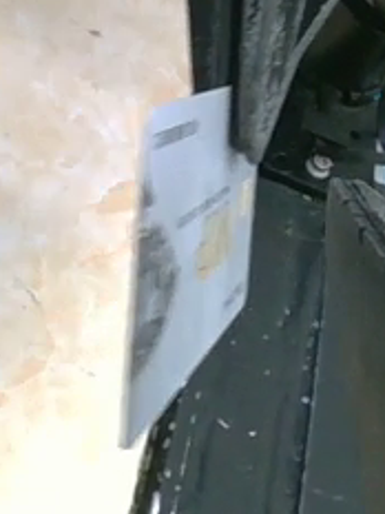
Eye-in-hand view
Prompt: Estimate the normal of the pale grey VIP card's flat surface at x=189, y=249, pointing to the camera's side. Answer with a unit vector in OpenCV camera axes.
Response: x=0.95, y=0.13, z=-0.27

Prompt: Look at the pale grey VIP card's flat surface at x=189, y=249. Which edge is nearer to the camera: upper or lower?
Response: The upper edge.

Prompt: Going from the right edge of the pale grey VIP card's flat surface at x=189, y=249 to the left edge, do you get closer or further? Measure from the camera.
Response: Closer.

